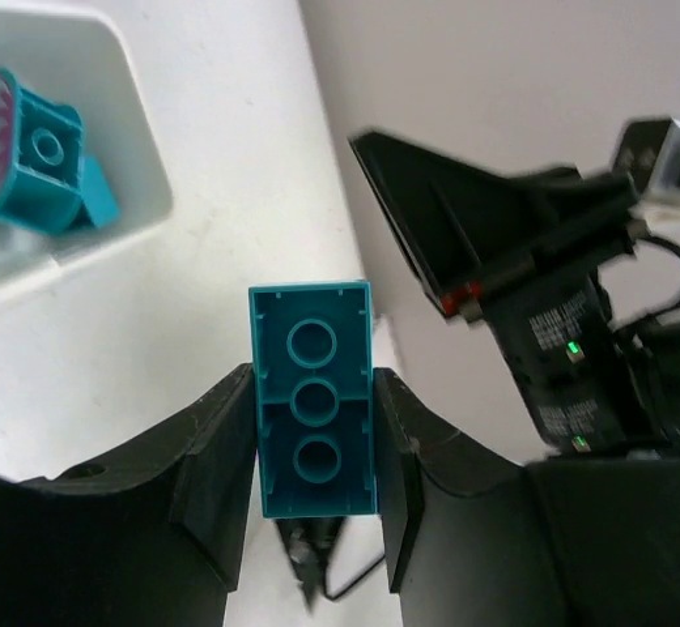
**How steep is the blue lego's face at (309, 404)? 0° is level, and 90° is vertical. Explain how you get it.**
Normal (right, down, forward): [-0.03, -0.04, -1.00]
Up: [0.92, -0.08, -0.39]
Result: 69°

